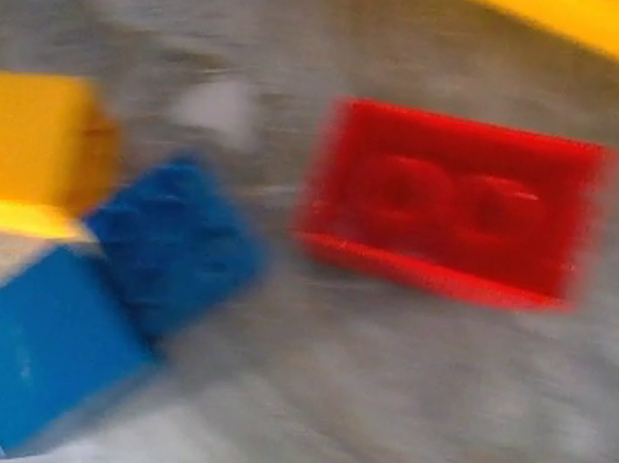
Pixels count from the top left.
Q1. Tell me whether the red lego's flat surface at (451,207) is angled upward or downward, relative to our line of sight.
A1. upward

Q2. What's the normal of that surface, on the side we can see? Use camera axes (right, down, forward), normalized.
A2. x=0.02, y=-0.24, z=-0.97

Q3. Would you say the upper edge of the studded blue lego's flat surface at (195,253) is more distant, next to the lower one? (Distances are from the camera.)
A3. yes

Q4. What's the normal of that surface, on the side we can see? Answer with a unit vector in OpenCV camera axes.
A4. x=0.14, y=-0.18, z=-0.97

